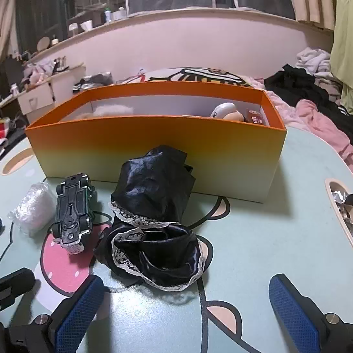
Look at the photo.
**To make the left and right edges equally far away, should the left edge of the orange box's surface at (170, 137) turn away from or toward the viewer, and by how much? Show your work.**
Normal (right, down, forward): (-0.22, 0.64, -0.74)
Result: Turn it 16° toward the viewer

